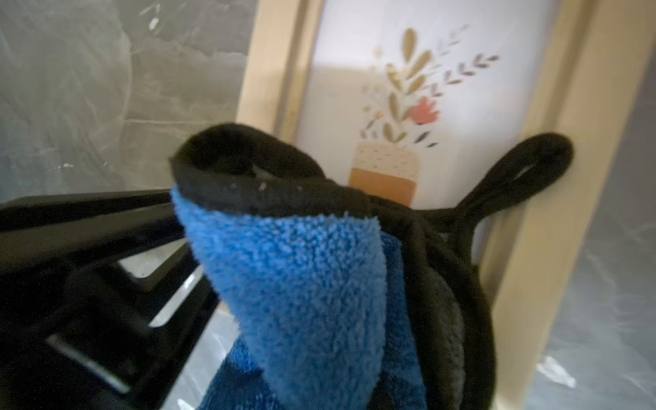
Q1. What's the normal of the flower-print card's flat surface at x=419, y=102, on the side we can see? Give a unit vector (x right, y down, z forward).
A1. [-0.23, 0.06, -0.97]

